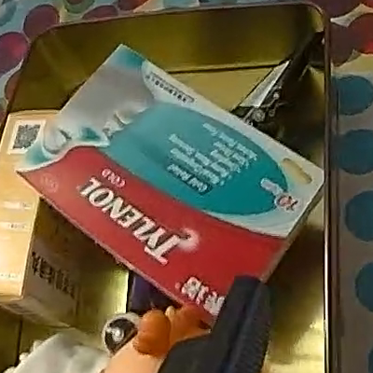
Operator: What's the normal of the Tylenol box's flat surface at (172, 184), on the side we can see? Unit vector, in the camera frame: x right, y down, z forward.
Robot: [-0.13, -0.35, -0.93]
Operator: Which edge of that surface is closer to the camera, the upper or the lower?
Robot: Lower
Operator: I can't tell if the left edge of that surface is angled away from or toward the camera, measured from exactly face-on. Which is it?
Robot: Away
